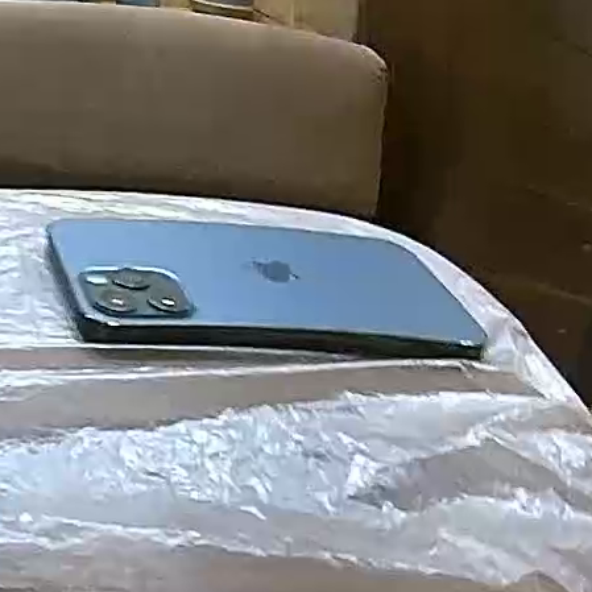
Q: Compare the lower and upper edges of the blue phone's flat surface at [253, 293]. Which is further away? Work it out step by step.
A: Normal (right, down, forward): x=0.24, y=-0.87, z=-0.44
Result: The upper edge
